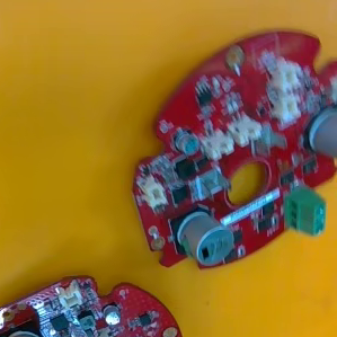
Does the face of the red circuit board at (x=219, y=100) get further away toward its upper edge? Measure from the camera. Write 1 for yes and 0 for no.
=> 0
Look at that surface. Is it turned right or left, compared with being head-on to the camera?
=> Right.
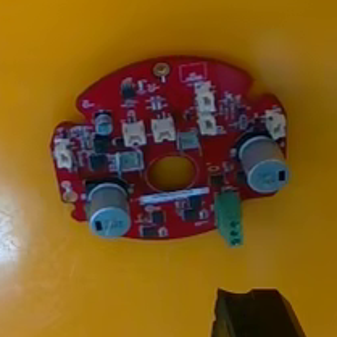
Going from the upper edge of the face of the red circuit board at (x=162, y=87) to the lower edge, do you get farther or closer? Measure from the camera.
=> Farther.
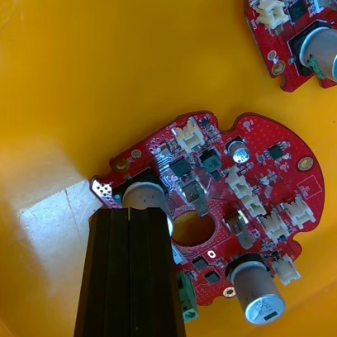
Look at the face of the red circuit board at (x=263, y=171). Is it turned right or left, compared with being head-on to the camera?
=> Right.
